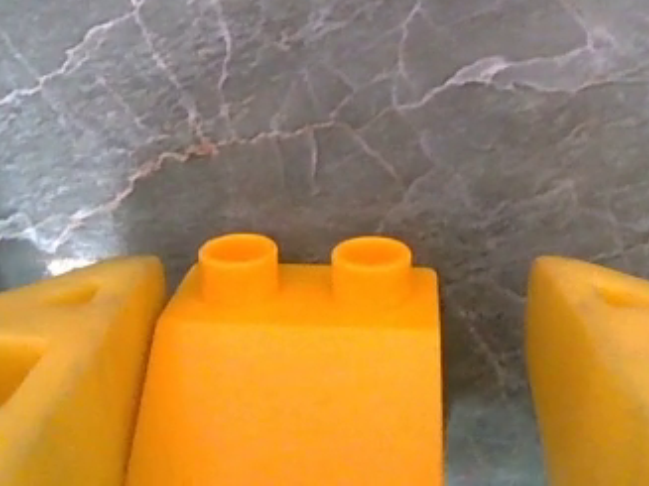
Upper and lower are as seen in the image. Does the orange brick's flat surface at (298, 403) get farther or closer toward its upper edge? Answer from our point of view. Closer.
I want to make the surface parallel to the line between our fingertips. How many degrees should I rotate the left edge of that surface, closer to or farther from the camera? Turn it 4 degrees closer to the camera.
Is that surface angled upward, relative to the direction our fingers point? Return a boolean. True
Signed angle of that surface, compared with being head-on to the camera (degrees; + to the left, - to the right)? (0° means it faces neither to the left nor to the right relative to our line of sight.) 8
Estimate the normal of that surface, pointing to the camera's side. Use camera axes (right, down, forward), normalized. (-0.10, 0.14, -0.98)
